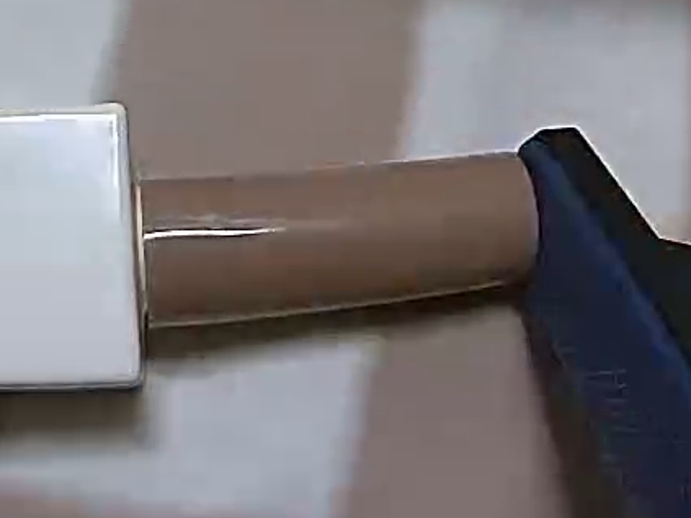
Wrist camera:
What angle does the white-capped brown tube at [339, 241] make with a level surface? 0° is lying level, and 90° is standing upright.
9 deg
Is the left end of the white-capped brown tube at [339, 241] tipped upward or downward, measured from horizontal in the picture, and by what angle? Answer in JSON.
{"direction": "down", "degrees": 7}
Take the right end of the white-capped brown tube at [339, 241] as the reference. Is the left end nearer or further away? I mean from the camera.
nearer
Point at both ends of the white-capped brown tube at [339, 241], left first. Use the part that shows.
[141, 259] and [536, 212]
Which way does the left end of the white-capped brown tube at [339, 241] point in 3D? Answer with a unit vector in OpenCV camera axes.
[-0.95, 0.11, -0.29]
